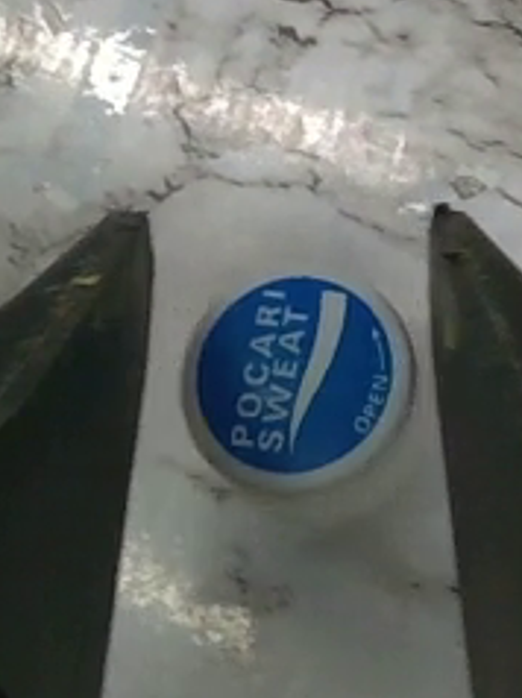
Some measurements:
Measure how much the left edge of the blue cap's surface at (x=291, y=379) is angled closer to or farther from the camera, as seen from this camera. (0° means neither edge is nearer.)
Farther by 7 deg.
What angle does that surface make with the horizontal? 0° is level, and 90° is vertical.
22 deg.
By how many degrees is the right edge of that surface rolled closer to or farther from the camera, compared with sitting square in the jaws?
Closer by 5 deg.
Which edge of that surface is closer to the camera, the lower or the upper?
Upper.
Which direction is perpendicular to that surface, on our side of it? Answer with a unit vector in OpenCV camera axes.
(-0.14, 0.40, -0.91)
